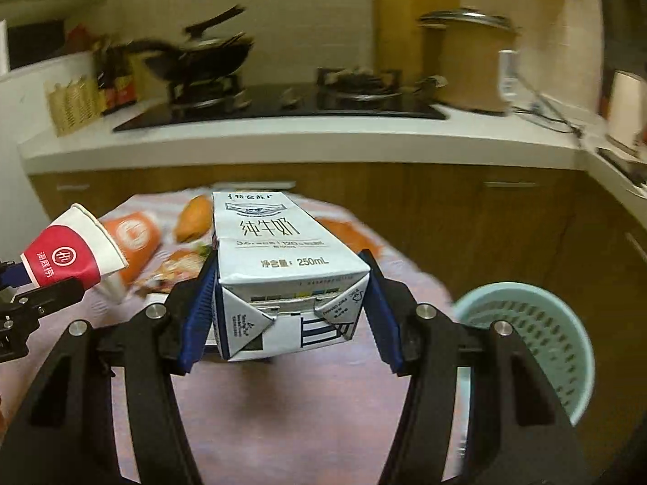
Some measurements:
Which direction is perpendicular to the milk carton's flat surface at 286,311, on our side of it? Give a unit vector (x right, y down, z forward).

(0.35, 0.33, -0.88)

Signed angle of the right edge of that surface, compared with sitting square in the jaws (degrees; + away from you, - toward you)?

14

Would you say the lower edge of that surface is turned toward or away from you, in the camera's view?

Away from me

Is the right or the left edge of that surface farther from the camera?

The right edge

